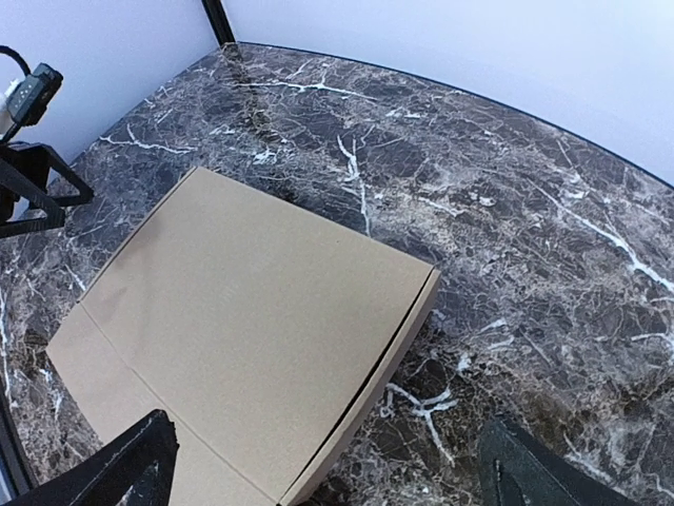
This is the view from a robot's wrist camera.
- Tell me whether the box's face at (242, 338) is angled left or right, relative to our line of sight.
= left
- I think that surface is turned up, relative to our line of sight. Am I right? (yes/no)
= yes
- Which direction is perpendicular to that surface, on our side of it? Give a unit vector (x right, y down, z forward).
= (-0.16, -0.54, -0.83)
